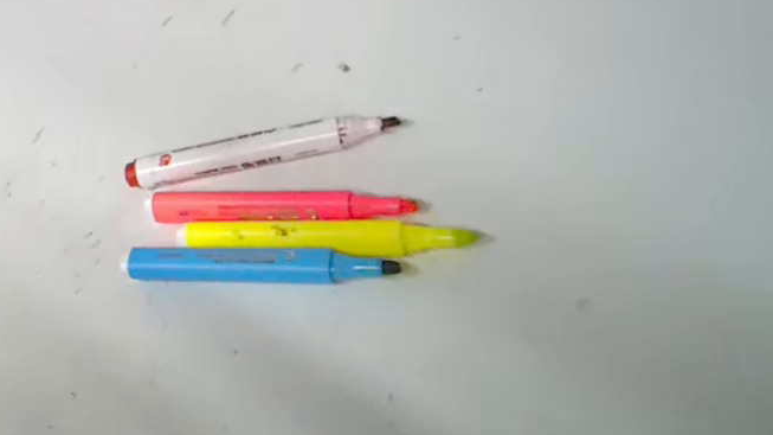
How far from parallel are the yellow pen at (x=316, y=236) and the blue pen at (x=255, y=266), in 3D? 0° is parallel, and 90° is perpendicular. 3 degrees
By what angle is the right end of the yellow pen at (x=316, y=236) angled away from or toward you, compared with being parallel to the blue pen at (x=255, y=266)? away by 2 degrees
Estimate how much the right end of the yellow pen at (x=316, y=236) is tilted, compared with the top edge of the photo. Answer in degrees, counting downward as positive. 1
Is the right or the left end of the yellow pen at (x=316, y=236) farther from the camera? left
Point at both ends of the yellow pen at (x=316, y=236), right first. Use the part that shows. (x=478, y=240) and (x=176, y=233)
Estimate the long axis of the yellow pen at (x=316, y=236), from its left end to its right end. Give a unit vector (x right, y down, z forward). x=0.99, y=0.00, z=-0.11
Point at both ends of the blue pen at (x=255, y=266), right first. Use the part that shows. (x=401, y=267) and (x=126, y=264)
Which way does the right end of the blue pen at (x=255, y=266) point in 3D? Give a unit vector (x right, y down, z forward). x=0.99, y=-0.03, z=-0.15
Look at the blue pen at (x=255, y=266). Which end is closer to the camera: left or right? right
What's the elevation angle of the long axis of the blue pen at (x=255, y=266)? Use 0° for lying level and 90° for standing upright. 1 degree
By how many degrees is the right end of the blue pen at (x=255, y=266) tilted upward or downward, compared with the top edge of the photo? down by 1 degree
